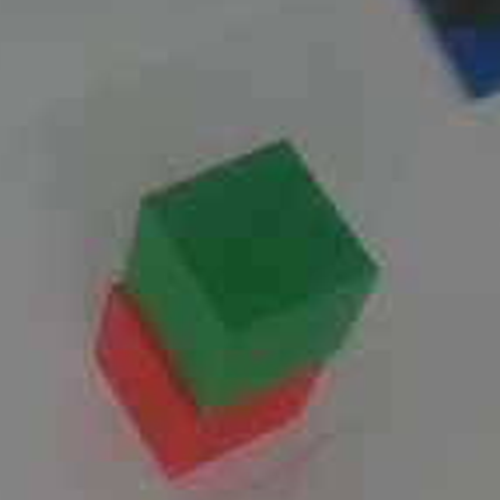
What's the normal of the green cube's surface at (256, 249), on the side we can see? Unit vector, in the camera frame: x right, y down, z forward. x=0.17, y=-0.38, z=-0.91
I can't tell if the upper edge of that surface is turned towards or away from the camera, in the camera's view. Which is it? Away.
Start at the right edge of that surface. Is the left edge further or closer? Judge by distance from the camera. Closer.
